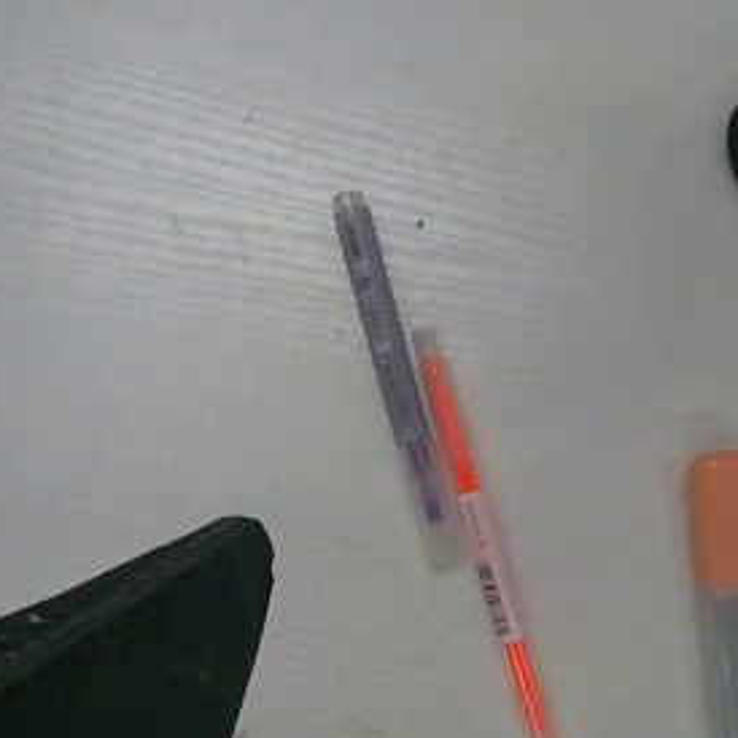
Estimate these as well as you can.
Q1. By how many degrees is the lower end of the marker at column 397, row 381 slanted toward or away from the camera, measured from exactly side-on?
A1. Toward by 3°.

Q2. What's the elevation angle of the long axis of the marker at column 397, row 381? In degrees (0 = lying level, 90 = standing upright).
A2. 4°.

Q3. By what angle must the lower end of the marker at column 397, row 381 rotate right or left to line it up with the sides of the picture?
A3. Turn it left by 15°.

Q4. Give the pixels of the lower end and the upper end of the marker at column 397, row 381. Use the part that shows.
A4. column 448, row 565 and column 346, row 192

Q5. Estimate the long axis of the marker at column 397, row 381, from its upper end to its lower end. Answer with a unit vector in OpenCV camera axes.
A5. (0.25, 0.96, -0.07)

